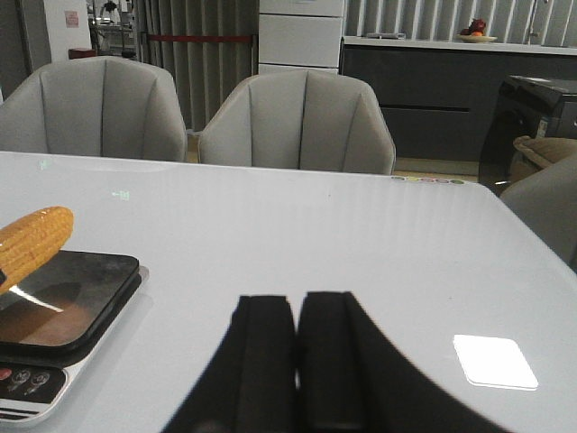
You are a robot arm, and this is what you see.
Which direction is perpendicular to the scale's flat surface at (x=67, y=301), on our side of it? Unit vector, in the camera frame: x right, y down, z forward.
x=0.03, y=-0.91, z=-0.41
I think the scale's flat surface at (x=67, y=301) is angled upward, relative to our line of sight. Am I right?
Yes.
